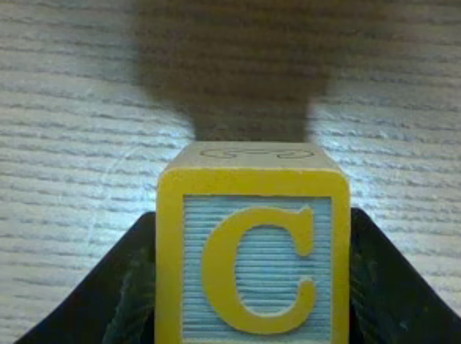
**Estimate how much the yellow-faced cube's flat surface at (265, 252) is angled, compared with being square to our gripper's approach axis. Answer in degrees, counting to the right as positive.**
1

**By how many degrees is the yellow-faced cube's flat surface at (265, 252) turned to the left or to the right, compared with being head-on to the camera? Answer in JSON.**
{"direction": "right", "degrees": 4}

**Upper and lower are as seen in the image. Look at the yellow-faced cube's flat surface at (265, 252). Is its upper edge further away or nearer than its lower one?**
nearer

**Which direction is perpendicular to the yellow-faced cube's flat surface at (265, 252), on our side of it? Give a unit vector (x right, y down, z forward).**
(0.00, 0.09, -1.00)

